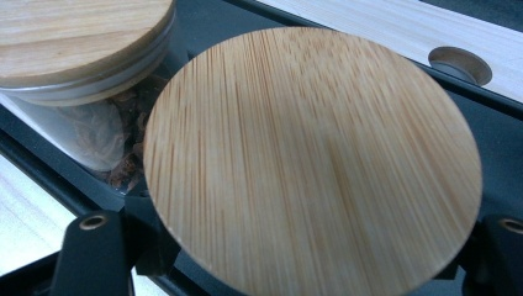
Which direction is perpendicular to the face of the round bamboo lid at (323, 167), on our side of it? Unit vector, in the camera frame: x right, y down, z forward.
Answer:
x=0.01, y=-0.50, z=-0.87
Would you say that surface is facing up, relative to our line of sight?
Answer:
yes
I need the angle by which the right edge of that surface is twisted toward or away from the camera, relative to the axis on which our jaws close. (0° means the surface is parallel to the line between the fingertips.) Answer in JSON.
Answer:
{"direction": "none", "degrees": 0}
